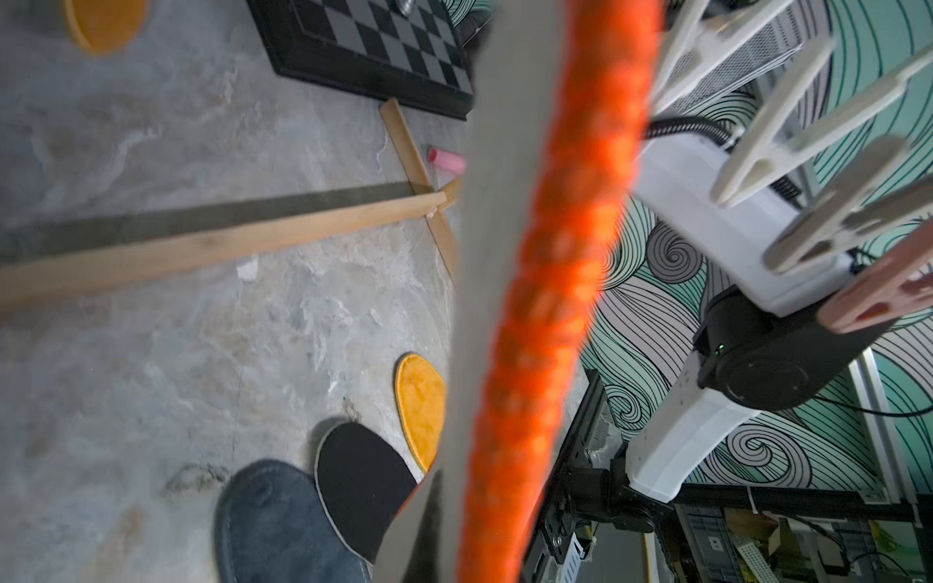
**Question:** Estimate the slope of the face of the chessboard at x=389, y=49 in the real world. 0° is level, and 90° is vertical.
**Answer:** 0°.

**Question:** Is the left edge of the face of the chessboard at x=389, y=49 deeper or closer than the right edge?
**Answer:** Closer.

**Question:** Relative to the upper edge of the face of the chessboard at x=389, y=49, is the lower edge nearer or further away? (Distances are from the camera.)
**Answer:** Nearer.

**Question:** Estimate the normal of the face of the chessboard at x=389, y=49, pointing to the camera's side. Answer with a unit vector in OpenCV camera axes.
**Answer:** (0.75, -0.28, -0.60)

